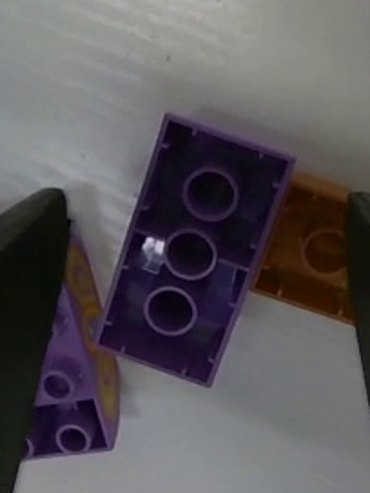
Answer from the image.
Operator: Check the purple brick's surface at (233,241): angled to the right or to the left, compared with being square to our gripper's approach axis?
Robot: To the left.
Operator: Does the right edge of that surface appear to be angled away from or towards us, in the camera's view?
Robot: Towards us.
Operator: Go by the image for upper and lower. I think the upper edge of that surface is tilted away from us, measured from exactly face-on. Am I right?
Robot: No.
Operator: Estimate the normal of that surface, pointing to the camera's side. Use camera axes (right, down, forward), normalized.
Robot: [-0.26, 0.38, -0.89]
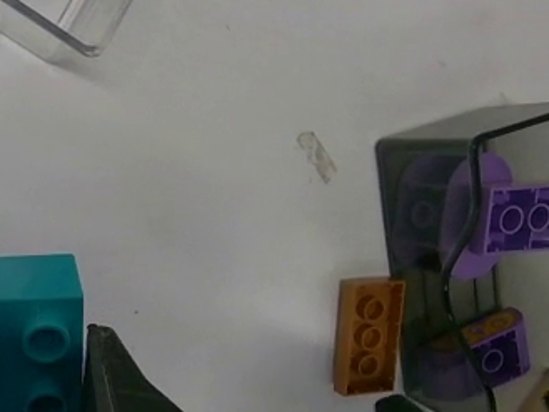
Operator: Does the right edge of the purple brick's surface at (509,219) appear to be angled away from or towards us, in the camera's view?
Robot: Away from us.
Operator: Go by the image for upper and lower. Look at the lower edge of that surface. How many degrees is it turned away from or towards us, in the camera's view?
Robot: 1 degree towards us.
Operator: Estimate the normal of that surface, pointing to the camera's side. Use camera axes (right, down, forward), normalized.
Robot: [0.42, -0.04, -0.91]
